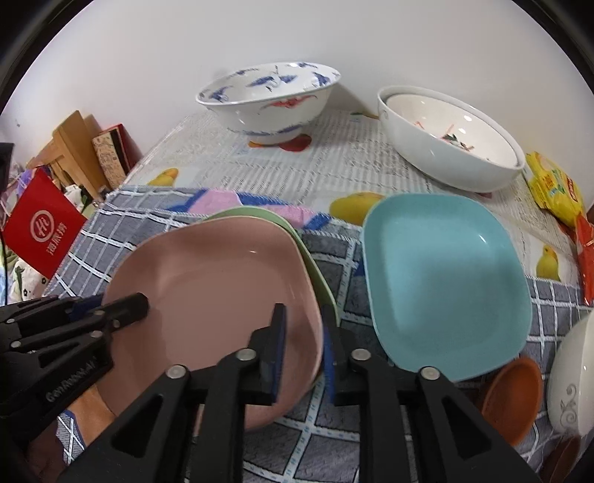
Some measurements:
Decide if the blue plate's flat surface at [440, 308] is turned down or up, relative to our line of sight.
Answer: Up
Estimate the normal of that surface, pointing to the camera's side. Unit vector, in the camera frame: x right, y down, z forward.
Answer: [-0.07, -0.55, -0.83]
